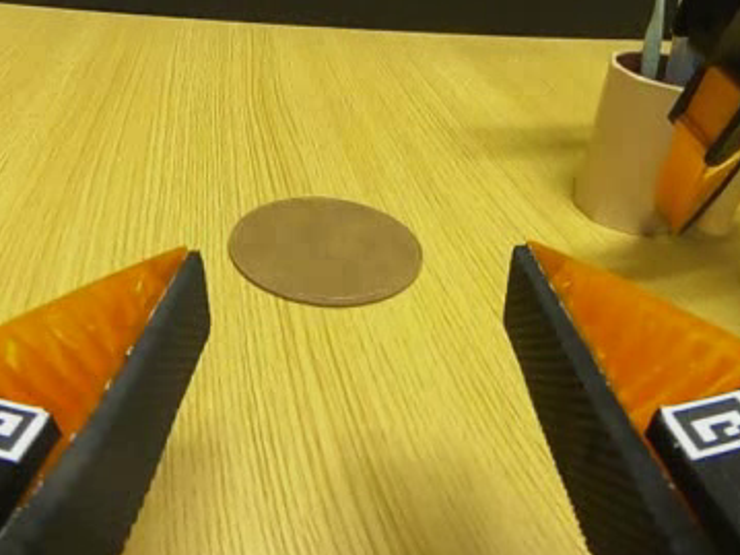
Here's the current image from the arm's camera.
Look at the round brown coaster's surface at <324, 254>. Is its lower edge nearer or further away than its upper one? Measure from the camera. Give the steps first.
Normal (right, down, forward): x=0.16, y=-0.73, z=-0.67
Result: Nearer.
